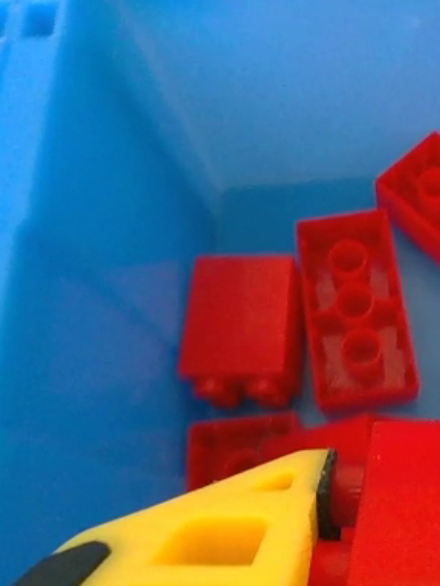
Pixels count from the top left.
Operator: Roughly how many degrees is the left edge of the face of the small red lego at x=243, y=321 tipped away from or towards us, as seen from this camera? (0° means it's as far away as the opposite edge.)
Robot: Away by 18 degrees
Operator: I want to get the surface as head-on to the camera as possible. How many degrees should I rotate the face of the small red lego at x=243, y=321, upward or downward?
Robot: Turn it down by 21 degrees
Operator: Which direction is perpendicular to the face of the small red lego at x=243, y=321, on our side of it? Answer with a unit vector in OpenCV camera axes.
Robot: [-0.32, -0.39, -0.87]
